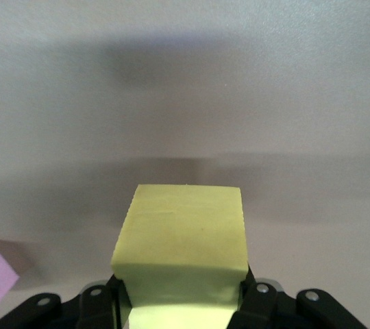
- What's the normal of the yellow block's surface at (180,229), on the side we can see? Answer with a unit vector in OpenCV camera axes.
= (-0.04, -0.84, -0.54)
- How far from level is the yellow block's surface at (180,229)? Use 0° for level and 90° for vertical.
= 84°
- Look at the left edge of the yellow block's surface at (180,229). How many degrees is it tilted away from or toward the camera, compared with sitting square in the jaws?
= 0°
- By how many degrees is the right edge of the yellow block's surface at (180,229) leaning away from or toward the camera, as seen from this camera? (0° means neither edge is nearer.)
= toward by 4°
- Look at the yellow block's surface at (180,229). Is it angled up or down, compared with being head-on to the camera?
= up
